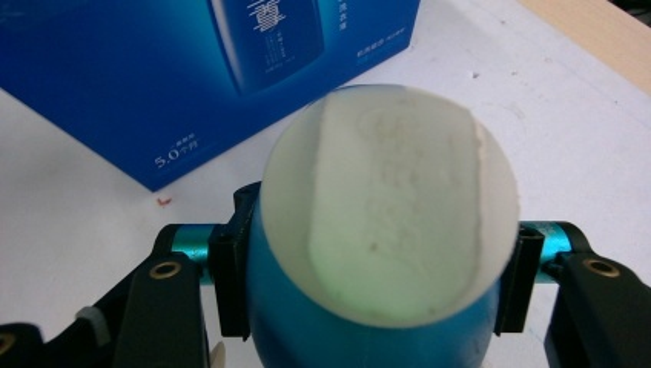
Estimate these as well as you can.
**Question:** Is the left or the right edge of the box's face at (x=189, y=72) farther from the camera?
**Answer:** Right.

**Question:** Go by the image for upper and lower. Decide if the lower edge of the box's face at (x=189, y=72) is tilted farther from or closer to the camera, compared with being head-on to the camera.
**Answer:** Farther.

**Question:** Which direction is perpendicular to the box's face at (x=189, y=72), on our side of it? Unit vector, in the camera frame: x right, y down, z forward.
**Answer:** (0.54, 0.76, -0.36)

